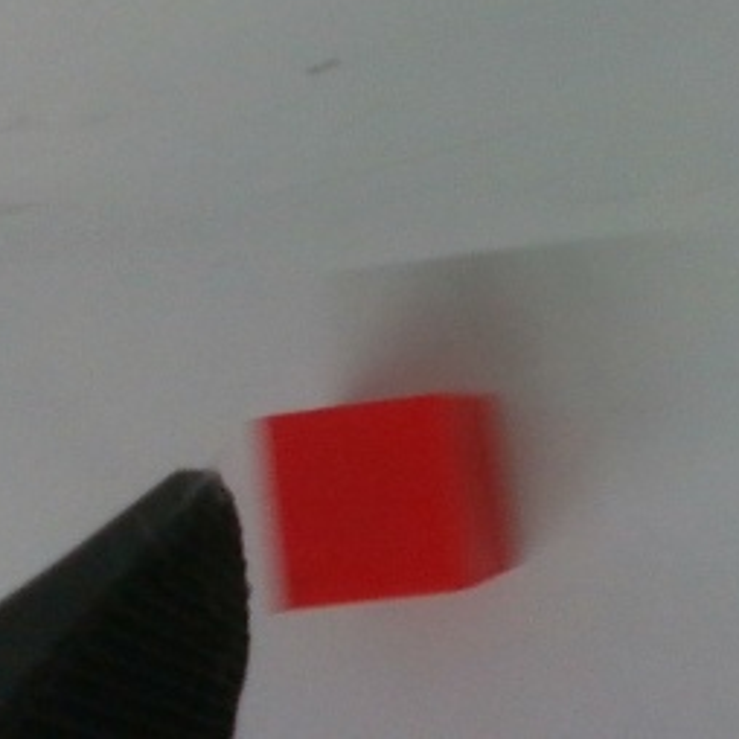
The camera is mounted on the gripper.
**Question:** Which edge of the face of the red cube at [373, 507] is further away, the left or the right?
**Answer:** left

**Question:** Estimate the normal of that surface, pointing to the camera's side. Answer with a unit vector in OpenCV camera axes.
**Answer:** x=-0.28, y=-0.07, z=-0.96

